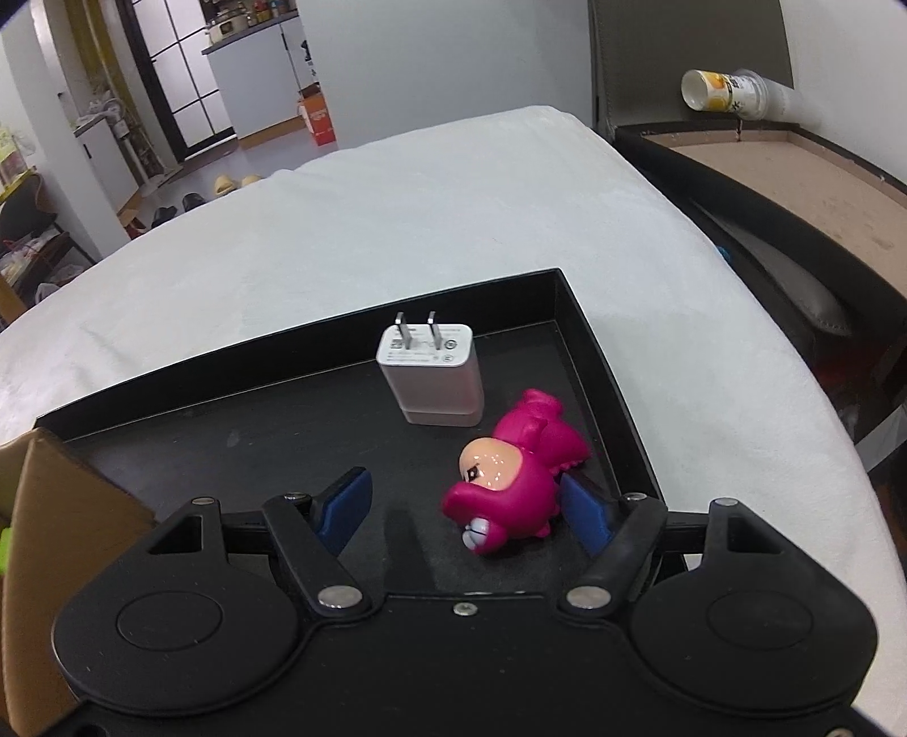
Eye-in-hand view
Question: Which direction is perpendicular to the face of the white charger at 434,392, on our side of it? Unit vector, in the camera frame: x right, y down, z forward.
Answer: (-0.12, 0.77, -0.63)

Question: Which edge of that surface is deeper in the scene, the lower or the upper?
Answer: lower

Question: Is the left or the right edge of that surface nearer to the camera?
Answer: right

